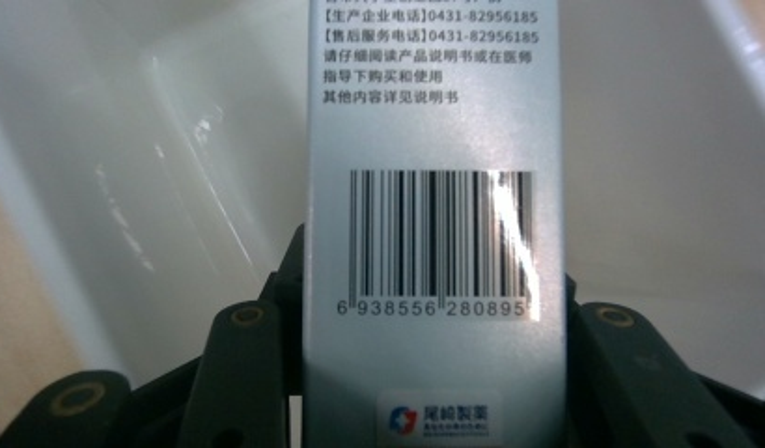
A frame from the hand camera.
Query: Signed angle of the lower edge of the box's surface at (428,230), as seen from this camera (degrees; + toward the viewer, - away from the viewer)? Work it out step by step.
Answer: Normal (right, down, forward): (0.03, -0.05, -1.00)
Result: 2
